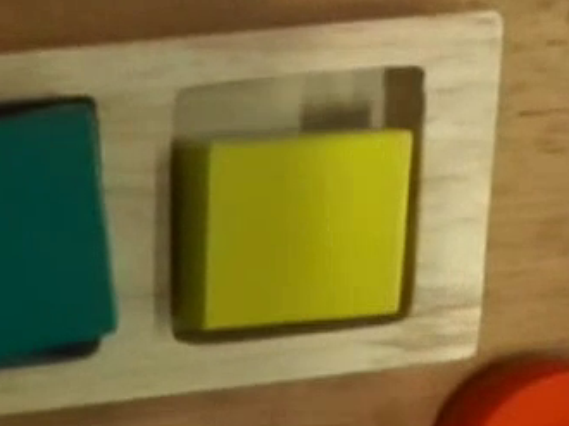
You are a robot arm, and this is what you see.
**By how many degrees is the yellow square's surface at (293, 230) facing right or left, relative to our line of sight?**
Right by 28°

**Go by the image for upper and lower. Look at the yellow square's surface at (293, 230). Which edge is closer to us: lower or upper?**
Upper

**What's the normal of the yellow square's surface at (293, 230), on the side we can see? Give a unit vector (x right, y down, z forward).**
(0.46, 0.15, -0.88)

